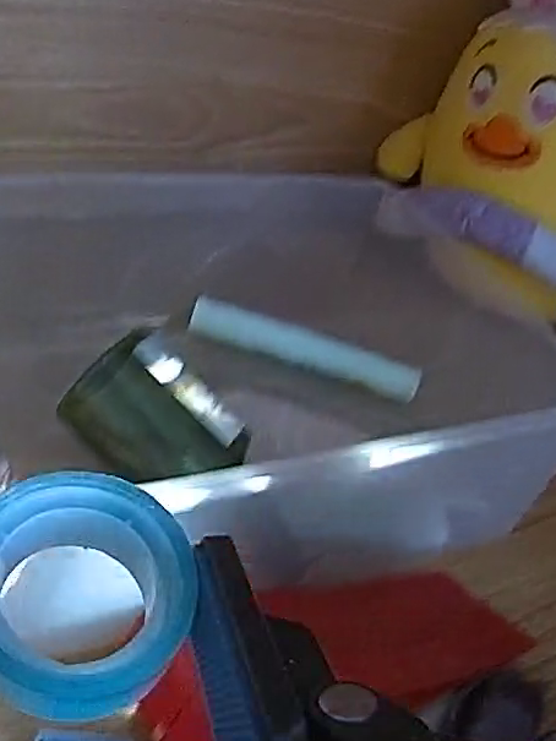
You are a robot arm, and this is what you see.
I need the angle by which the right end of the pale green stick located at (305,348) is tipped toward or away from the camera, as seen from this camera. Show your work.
Ends: right (418,387); left (191,311)
Axis, left to right (right, down, forward): x=0.95, y=0.31, z=0.05
Result: away by 5°
